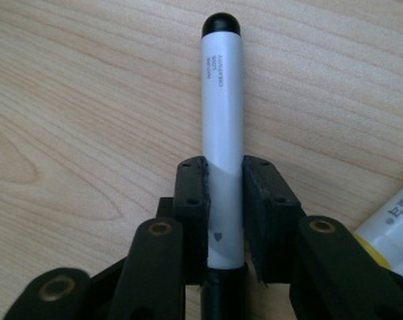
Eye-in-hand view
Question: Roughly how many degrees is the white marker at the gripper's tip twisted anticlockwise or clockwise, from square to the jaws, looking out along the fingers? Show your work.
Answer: Ends: upper (220,13); lower (226,268)
Axis, lower to upper (right, down, forward): (-0.03, -1.00, -0.01)
Fingers: (-0.01, -0.31, 0.95)
Result: Anticlockwise by 2 degrees.

